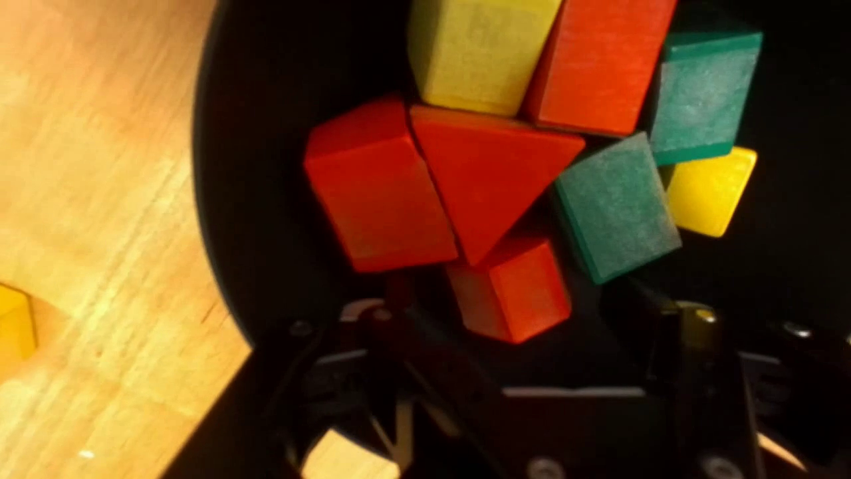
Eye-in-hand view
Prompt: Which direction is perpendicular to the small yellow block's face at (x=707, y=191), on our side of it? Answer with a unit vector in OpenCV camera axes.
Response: x=-0.14, y=0.38, z=-0.91

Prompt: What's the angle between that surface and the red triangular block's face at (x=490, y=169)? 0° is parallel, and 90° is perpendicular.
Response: 11 degrees

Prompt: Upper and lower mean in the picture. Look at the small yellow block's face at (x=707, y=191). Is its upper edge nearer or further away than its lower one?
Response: nearer

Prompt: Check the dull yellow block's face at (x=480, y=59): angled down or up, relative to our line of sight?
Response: down

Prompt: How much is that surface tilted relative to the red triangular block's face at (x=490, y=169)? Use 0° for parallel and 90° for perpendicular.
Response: 4 degrees

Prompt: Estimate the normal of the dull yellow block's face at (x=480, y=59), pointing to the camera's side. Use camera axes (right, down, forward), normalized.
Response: x=0.04, y=0.54, z=-0.84

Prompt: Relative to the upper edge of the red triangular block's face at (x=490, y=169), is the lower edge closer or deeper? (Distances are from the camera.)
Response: deeper

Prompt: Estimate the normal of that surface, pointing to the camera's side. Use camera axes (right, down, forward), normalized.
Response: x=0.03, y=0.47, z=-0.88

